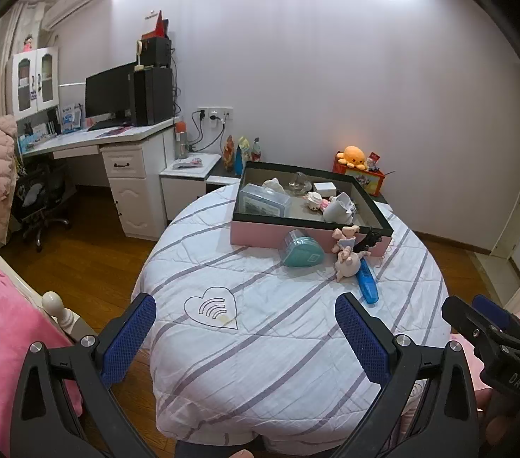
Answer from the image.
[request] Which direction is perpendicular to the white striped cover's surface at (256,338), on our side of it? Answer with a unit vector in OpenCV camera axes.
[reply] x=0.10, y=-0.78, z=-0.61
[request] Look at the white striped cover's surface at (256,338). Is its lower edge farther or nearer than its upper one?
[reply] Nearer
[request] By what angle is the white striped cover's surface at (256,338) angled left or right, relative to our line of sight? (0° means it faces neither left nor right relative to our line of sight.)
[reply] 6 degrees right
